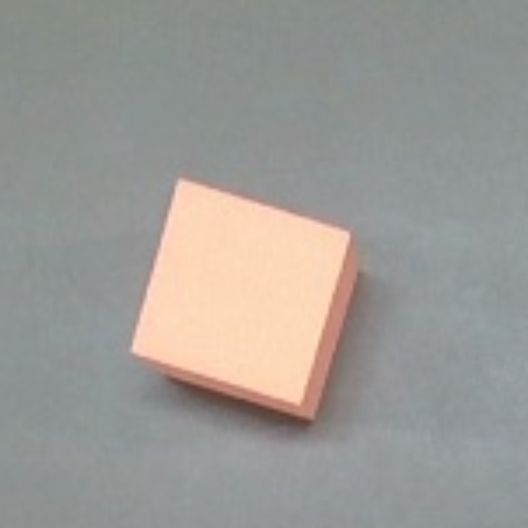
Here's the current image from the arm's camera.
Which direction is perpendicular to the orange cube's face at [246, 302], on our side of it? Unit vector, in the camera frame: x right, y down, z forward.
(-0.12, -0.17, -0.98)
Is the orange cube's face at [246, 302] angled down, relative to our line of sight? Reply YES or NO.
NO
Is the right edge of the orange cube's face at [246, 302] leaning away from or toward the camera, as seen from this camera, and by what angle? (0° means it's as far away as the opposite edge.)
Toward by 8°
